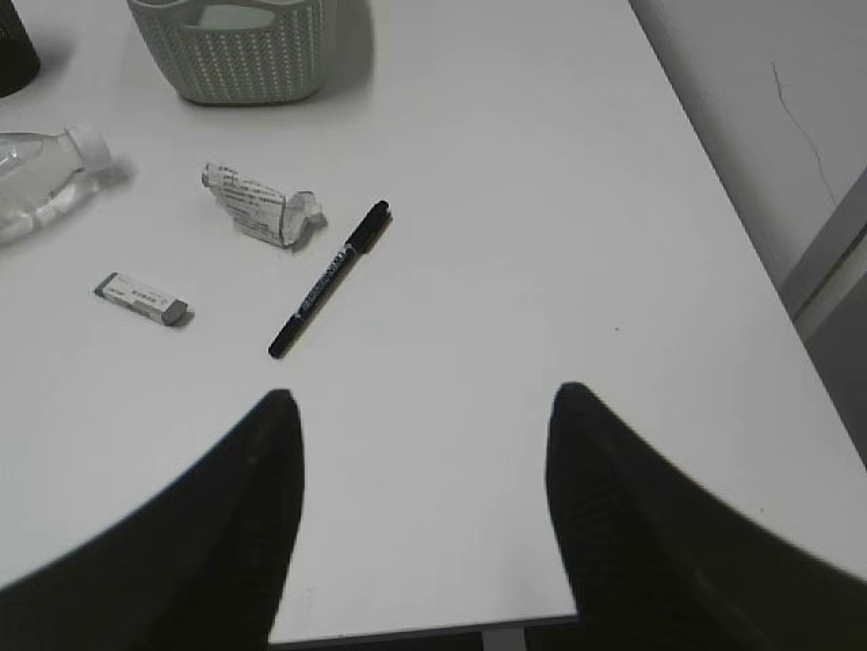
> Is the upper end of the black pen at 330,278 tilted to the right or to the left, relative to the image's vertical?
To the right.
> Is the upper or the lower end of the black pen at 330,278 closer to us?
The lower end.
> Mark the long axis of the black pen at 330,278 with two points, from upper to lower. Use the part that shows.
388,203 and 270,355
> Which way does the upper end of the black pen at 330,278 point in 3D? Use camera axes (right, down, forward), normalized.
x=0.45, y=-0.73, z=0.51
